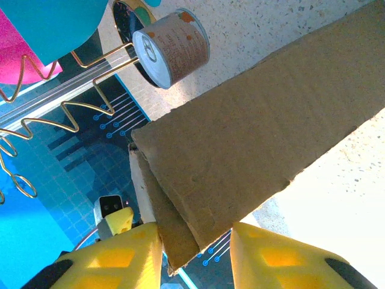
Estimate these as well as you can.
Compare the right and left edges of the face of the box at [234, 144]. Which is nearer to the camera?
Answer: The left edge.
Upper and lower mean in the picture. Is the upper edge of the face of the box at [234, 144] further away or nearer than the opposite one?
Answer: Further away.
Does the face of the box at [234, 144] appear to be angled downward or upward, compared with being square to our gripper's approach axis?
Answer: Up.
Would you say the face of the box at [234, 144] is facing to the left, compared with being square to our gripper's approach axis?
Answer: No.
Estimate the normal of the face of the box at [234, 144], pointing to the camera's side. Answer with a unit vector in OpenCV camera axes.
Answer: (0.21, -0.23, -0.95)
